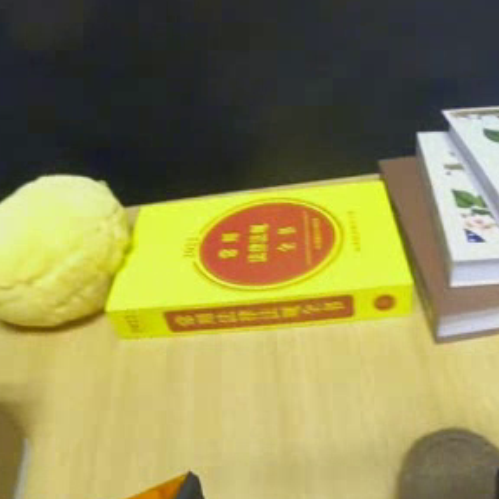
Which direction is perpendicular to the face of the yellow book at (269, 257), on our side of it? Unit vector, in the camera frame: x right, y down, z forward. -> (-0.18, -0.76, -0.62)
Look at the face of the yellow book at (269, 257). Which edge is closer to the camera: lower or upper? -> Lower
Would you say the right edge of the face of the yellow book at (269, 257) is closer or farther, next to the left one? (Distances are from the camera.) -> Closer
